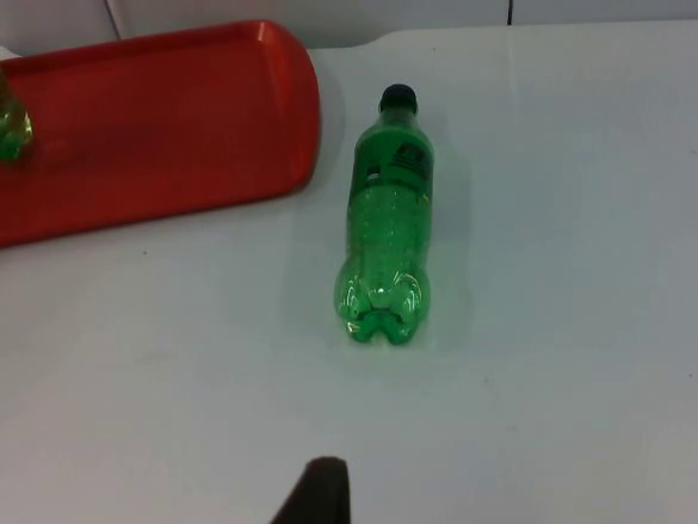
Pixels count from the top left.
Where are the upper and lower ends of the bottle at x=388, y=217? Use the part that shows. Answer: x=399, y=84 and x=377, y=342
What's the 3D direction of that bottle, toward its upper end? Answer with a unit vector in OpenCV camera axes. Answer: x=0.10, y=-0.79, z=0.61
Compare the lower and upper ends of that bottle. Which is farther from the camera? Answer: Upper
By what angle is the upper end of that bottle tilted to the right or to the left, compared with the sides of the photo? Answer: 5 degrees right
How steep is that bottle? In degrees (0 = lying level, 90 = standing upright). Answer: 5 degrees
